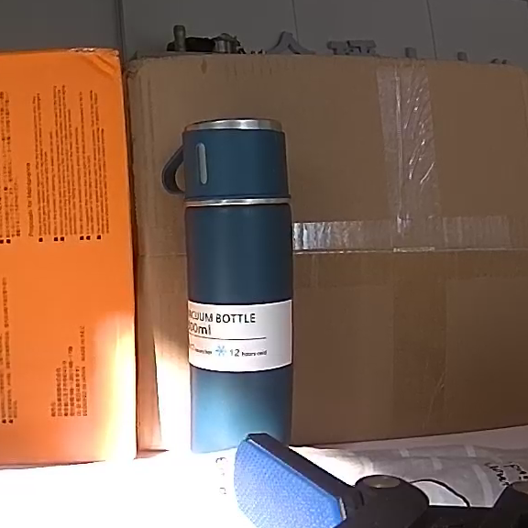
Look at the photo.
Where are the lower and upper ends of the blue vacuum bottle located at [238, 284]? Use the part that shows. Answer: [243, 450] and [222, 119]
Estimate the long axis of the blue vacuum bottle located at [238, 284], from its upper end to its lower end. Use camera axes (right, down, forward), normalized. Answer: x=0.07, y=1.00, z=0.04
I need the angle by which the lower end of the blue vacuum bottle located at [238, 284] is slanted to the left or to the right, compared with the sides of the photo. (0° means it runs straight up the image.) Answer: 4° to the right
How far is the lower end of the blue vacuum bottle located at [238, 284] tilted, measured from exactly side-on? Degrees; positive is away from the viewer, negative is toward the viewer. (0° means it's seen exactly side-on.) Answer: 4
